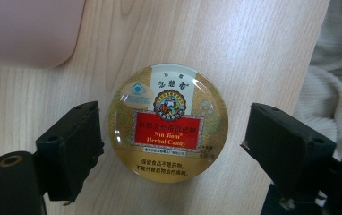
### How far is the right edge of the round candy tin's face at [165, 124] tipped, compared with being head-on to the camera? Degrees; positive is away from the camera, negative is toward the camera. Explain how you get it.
Normal (right, down, forward): [0.04, 0.12, -0.99]
Result: 1

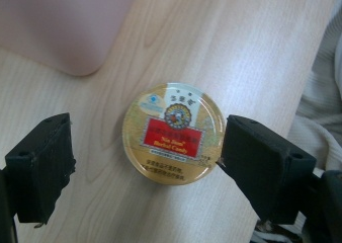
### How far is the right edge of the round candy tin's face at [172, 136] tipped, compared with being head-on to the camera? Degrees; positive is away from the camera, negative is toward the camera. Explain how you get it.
Normal (right, down, forward): [0.13, -0.11, -0.99]
Result: 8

